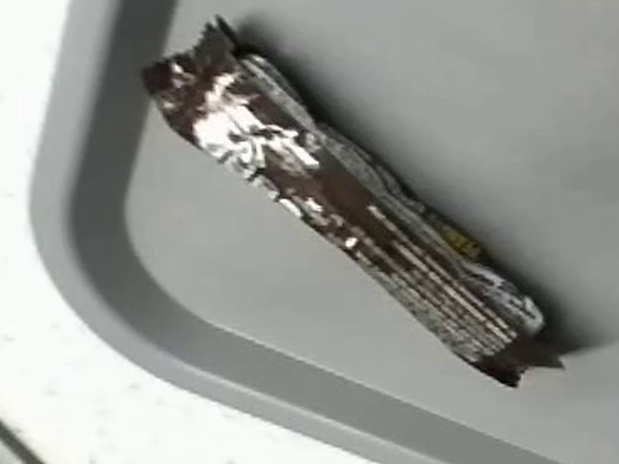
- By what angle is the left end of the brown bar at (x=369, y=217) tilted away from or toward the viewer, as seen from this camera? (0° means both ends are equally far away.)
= 3 degrees toward the viewer
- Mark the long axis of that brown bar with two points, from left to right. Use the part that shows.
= (x=170, y=48) and (x=538, y=360)
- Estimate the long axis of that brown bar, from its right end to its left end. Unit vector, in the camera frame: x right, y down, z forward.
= [-0.73, -0.68, -0.04]
